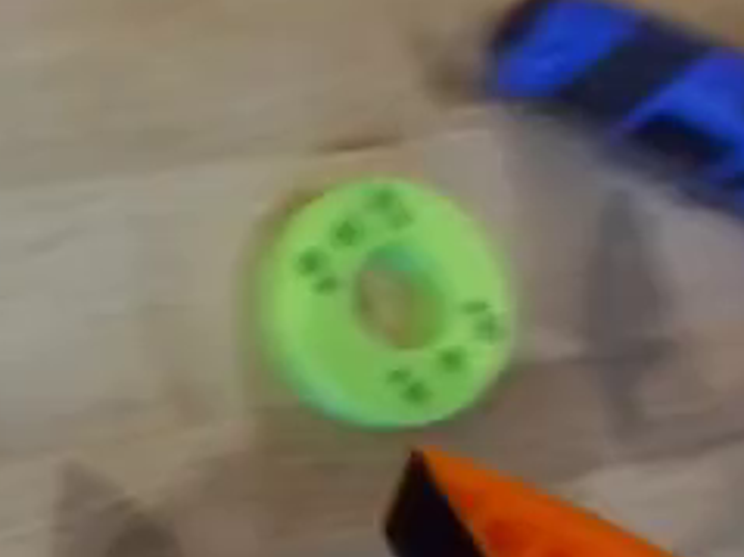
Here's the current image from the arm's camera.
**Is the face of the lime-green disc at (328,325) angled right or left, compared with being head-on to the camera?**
Right

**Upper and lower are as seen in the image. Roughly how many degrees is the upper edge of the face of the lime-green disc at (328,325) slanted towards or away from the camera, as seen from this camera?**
15 deg away from the camera

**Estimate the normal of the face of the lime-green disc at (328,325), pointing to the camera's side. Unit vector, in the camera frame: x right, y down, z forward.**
x=0.55, y=-0.25, z=-0.80

